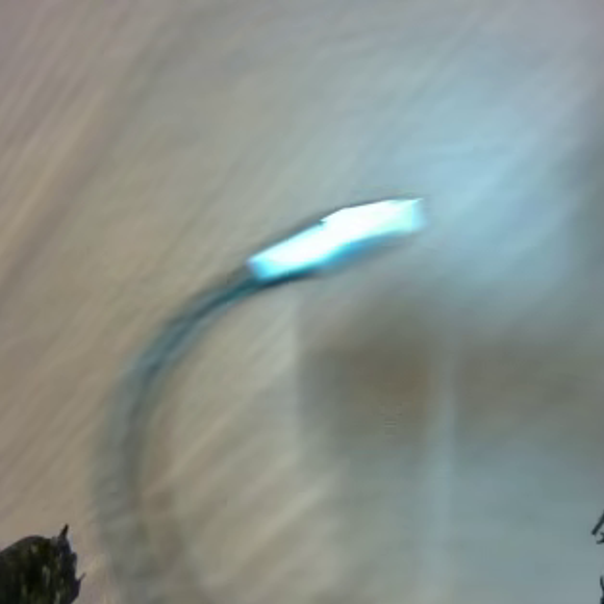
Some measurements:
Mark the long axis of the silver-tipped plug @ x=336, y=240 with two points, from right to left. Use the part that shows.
x=423, y=204 and x=251, y=275
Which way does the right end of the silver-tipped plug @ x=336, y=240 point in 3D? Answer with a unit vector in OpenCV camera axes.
[0.84, -0.32, -0.44]
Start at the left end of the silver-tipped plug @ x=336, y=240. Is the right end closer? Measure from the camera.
yes
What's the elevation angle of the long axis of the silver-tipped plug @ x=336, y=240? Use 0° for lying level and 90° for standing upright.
0 degrees
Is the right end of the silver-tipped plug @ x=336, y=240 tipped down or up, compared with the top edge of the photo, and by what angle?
23 degrees up
